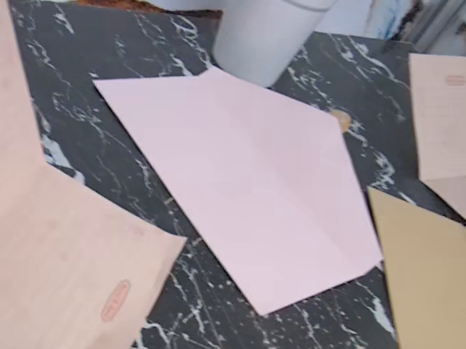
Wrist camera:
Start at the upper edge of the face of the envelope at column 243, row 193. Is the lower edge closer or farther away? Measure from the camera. Closer
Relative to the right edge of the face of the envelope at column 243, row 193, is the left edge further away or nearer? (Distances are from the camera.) Nearer
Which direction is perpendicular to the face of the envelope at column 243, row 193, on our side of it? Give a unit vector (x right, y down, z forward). [0.43, -0.74, -0.52]
